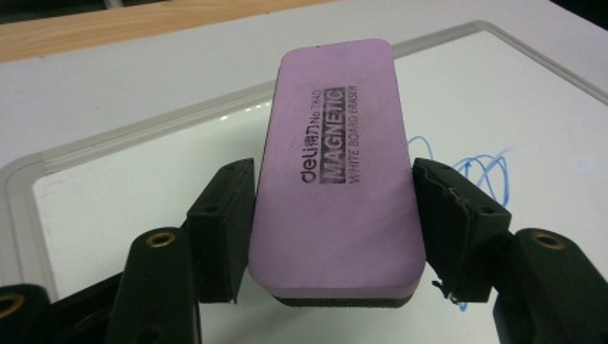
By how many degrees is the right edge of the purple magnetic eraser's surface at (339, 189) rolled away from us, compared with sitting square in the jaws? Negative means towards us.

-6

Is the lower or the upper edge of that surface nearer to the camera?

The lower edge.

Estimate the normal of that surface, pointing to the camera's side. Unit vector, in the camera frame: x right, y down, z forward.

[-0.10, -0.52, -0.85]

